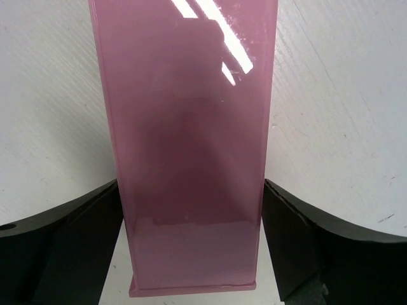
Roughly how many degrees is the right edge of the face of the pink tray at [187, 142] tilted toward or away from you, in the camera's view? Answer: away from me by 2°
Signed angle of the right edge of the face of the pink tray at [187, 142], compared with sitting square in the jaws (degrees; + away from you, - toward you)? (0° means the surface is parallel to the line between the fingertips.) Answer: 5
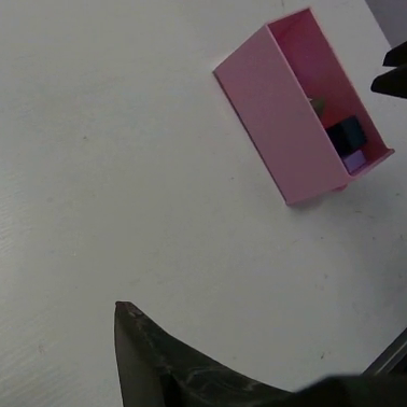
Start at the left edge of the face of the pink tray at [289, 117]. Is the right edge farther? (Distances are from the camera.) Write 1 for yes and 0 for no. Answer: 0
